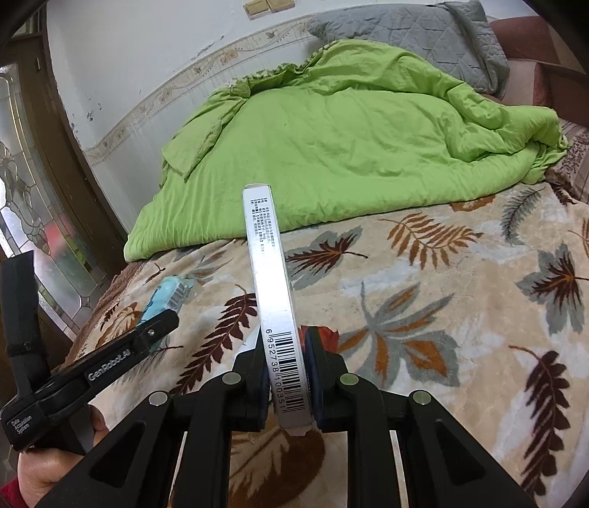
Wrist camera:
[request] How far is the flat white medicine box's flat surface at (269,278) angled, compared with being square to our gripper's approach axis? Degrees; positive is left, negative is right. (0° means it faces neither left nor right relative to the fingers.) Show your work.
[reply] Normal (right, down, forward): [-0.01, -0.34, -0.94]
Fingers: [-0.03, -0.19, 0.98]
Result: 3
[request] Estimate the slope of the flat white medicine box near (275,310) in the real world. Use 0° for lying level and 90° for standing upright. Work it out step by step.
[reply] Ends: upper (256,183); lower (298,436)
Axis, lower to upper (right, down, forward): [-0.18, -0.93, 0.32]
Up: [-0.30, -0.79, -0.53]
Result: 39 degrees
